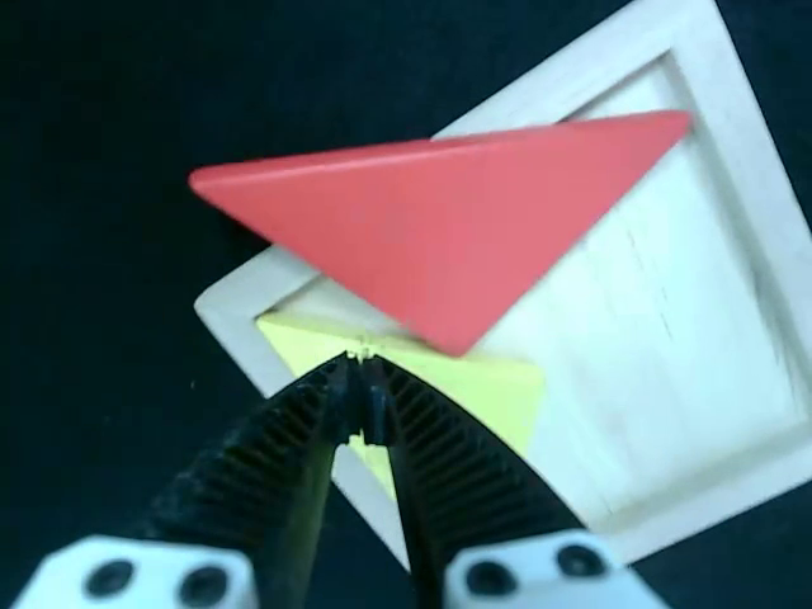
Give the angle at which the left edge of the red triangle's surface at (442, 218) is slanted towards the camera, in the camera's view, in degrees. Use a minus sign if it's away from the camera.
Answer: 7
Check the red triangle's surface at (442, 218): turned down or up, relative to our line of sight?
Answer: down
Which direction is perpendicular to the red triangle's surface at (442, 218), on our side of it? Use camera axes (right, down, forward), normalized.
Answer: (0.06, 0.43, -0.90)
